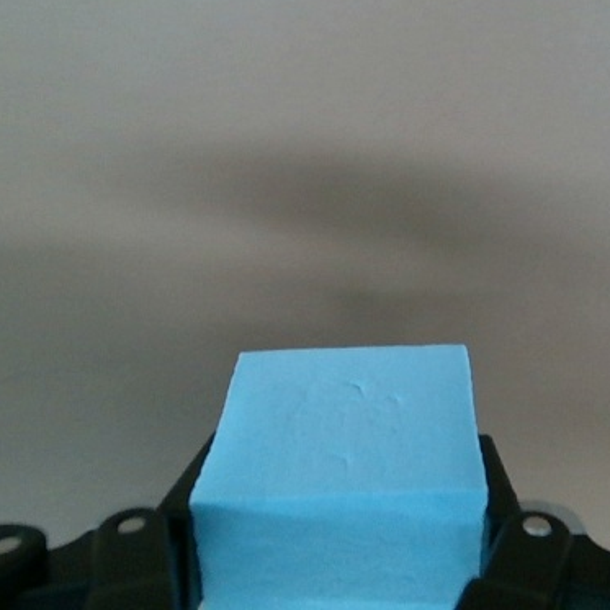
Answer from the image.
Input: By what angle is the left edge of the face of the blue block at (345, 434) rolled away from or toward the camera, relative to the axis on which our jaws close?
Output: 0 deg.
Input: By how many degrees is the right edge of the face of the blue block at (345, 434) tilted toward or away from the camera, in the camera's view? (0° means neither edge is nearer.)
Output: Toward the camera by 5 deg.
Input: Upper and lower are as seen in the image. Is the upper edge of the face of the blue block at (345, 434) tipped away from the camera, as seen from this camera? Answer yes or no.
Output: Yes.
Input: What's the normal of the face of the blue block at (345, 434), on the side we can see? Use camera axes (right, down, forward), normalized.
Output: (-0.08, -0.86, -0.50)
